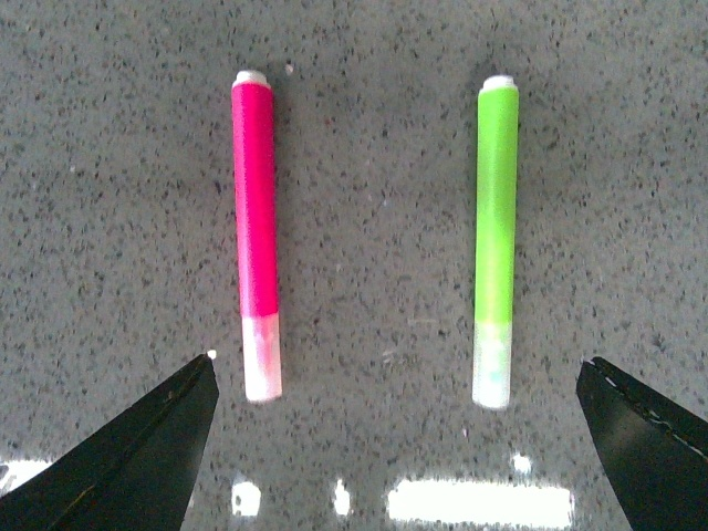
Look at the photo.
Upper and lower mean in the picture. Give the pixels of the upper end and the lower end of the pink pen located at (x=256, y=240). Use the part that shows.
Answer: (x=250, y=71) and (x=263, y=401)
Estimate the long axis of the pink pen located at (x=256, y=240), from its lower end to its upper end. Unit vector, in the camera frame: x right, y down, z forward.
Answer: [-0.02, -1.00, -0.05]
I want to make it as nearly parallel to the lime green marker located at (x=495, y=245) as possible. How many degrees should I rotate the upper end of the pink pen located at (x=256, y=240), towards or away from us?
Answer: 0°
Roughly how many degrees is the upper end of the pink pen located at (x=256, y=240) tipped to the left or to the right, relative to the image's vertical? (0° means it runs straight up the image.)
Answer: 2° to the left
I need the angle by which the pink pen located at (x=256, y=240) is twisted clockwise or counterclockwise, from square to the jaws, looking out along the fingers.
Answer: 3° counterclockwise
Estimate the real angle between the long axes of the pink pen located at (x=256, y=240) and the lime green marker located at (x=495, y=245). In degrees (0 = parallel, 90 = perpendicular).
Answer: 1°
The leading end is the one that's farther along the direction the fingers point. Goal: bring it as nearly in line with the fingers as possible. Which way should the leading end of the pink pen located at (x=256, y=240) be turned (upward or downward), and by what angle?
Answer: Turn it 64° downward
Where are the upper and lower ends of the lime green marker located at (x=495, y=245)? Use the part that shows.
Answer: (x=497, y=75) and (x=492, y=408)
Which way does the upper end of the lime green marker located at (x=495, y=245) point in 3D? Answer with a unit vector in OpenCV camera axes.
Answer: [0.00, -1.00, -0.04]
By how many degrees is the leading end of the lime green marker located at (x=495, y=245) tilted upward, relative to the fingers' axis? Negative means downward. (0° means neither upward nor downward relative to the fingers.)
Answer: 63
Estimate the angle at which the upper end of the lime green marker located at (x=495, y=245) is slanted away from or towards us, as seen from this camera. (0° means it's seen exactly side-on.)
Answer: 0°
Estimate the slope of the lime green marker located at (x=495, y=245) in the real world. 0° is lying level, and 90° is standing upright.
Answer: 0°
